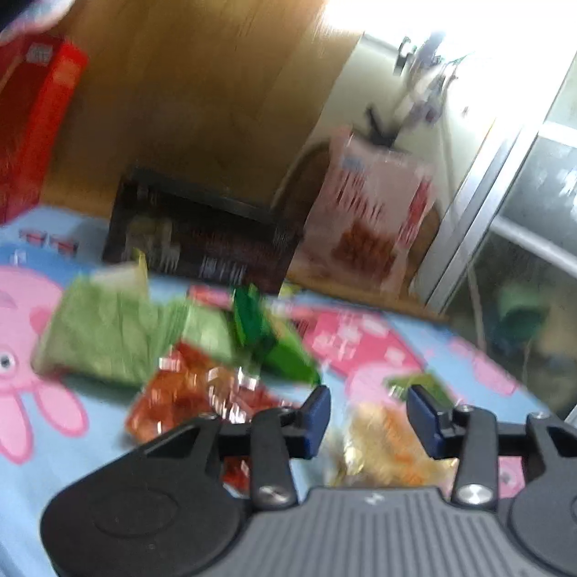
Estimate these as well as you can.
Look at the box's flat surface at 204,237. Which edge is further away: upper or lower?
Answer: The lower edge.
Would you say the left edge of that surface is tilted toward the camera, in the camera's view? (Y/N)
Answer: Y
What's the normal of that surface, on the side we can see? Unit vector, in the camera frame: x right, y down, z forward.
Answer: (0.39, 0.39, -0.83)
